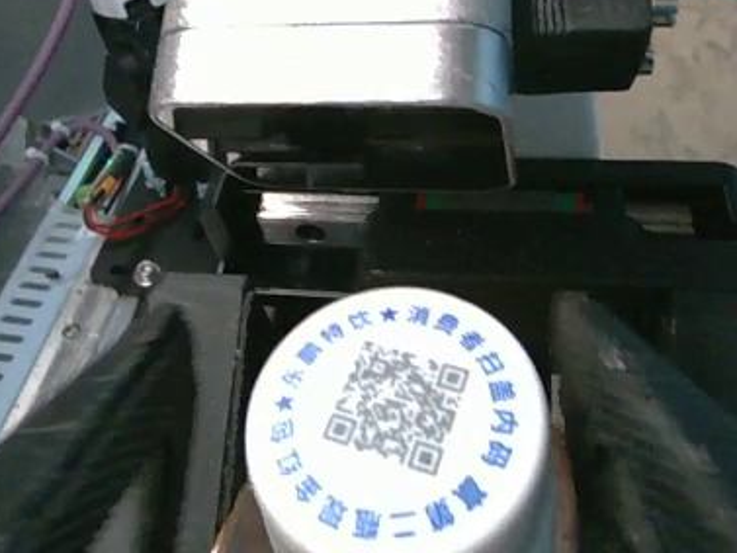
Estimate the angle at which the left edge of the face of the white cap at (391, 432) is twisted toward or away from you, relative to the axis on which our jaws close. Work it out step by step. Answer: Normal (right, down, forward): (-0.13, -0.48, -0.87)
Line between the fingertips: (1.00, -0.01, -0.02)
Result: 6 deg away from me
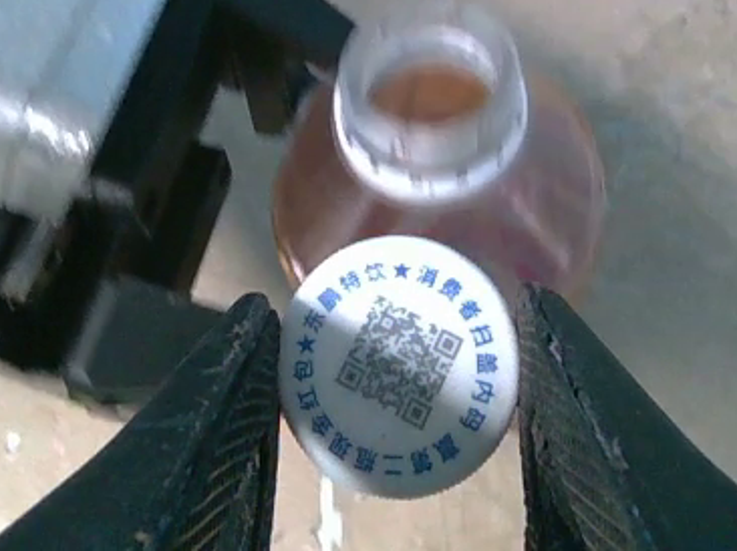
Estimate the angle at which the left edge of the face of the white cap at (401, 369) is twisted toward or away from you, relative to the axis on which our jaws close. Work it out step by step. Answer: Normal (right, down, forward): (-0.10, -0.13, -0.99)
Line between the fingertips: (1.00, 0.00, -0.05)
Result: 3 deg away from me
